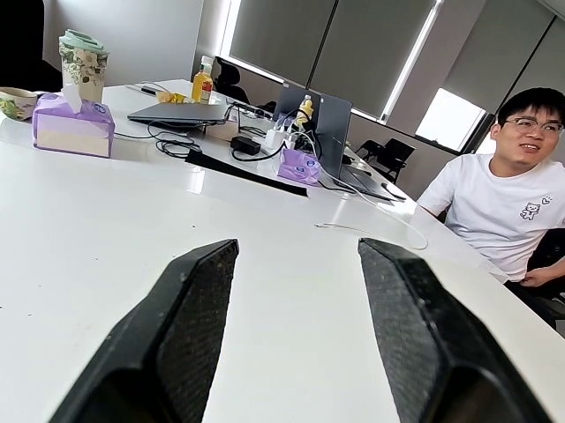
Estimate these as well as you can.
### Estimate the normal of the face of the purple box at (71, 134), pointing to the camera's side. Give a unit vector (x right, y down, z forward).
x=0.49, y=0.40, z=-0.78

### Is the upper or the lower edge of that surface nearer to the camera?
upper

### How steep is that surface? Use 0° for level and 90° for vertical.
83 degrees

